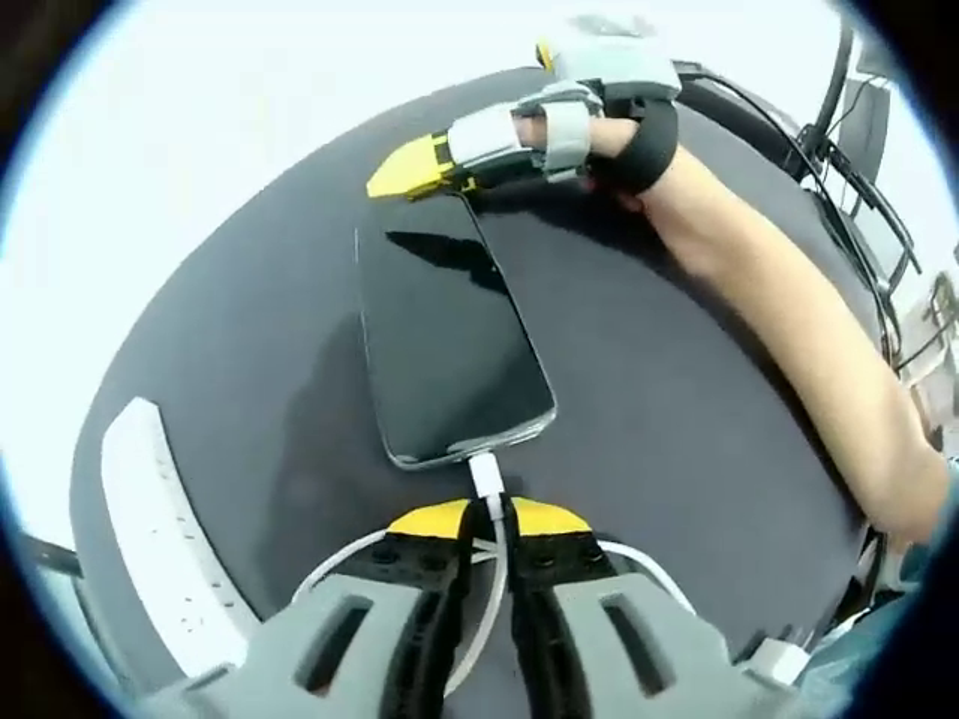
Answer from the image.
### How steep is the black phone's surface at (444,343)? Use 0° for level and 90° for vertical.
2 deg

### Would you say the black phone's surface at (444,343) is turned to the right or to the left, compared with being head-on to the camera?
to the left

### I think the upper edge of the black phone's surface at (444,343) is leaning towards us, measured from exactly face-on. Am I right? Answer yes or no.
no

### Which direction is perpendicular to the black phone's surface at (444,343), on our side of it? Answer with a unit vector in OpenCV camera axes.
(-0.10, -0.43, -0.90)

